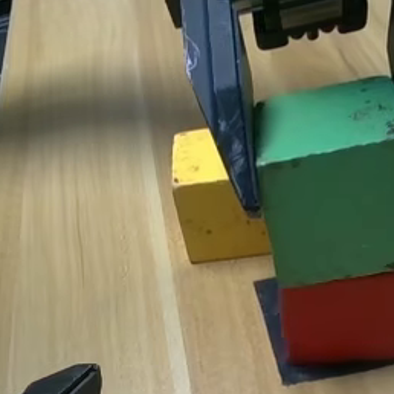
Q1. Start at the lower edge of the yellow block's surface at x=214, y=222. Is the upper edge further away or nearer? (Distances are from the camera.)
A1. Nearer.

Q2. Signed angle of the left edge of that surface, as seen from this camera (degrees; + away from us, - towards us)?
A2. -2

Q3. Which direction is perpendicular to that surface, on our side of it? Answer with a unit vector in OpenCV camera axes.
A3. [0.01, 0.55, -0.84]

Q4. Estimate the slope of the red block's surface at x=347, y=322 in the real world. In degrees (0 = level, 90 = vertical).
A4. 87 degrees.

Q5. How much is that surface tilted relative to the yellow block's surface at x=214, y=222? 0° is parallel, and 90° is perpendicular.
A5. 4 degrees.

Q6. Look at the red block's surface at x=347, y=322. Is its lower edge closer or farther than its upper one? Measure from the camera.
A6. Farther.

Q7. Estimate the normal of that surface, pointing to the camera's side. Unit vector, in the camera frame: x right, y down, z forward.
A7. [-0.06, 0.55, -0.83]

